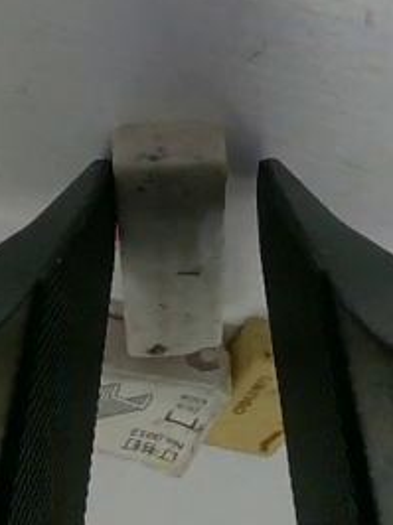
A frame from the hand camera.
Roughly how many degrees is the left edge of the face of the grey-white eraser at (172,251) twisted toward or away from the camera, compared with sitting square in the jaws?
8° toward
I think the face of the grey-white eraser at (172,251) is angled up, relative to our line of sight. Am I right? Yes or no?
no
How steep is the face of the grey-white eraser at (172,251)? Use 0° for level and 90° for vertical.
5°
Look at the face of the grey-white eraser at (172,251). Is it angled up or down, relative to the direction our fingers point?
up
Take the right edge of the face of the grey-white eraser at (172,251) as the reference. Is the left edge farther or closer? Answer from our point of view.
closer
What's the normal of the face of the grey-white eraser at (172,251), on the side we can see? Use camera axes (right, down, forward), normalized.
(0.15, 0.69, -0.71)
